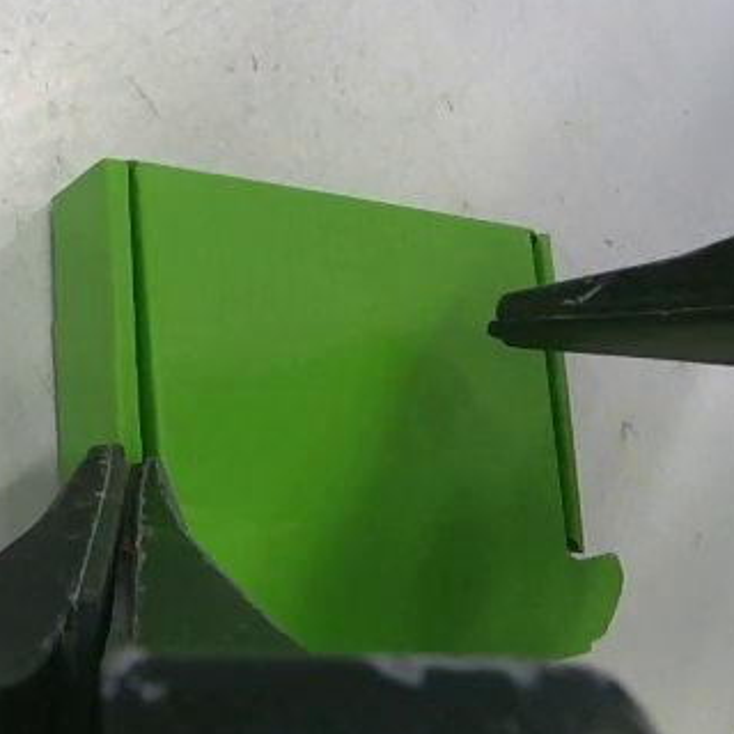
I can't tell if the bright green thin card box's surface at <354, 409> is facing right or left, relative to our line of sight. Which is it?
Right.

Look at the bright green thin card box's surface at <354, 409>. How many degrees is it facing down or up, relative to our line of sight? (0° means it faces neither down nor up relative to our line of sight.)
Up by 11 deg.

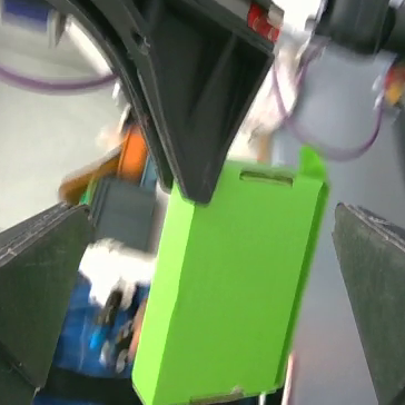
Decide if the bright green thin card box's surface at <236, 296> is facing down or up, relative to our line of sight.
Down.

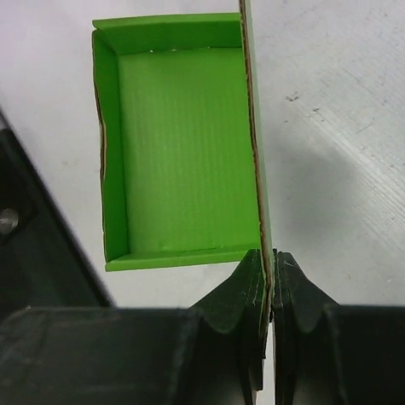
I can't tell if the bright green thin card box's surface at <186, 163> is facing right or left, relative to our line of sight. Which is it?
Left.

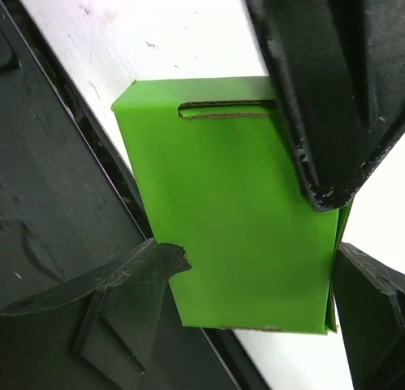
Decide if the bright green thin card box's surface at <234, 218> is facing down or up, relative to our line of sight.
Down.

